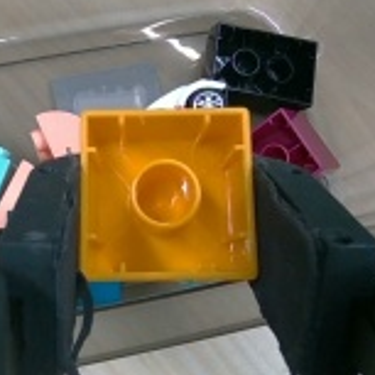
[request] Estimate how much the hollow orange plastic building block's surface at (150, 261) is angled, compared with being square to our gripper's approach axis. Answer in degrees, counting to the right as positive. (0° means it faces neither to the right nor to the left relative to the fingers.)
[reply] -1
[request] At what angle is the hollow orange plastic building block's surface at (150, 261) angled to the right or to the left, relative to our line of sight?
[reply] 3 degrees to the right
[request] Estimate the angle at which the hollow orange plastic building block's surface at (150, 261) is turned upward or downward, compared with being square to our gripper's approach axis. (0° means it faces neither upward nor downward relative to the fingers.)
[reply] 32 degrees upward
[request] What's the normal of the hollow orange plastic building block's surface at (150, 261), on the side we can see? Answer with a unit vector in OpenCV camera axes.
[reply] x=0.11, y=-0.21, z=-0.97
